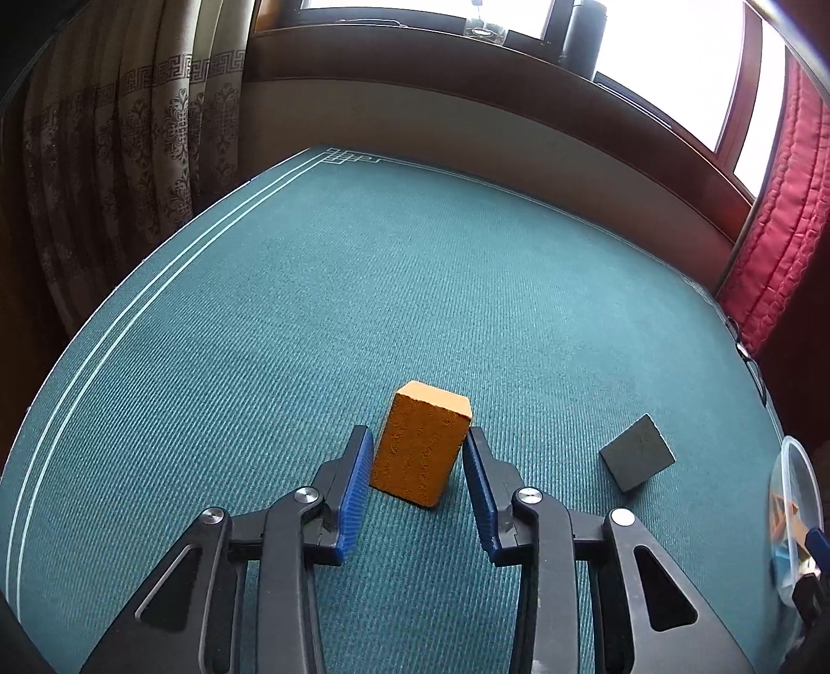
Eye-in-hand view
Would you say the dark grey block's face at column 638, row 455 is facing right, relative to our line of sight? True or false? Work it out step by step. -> Normal (right, down, forward): (-0.91, 0.16, -0.39)
Result: false
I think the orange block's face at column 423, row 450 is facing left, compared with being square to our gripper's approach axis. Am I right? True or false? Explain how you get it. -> Normal (right, down, forward): (-0.15, -0.01, -0.99)
Fingers: (-0.01, -0.22, 0.97)
Result: true
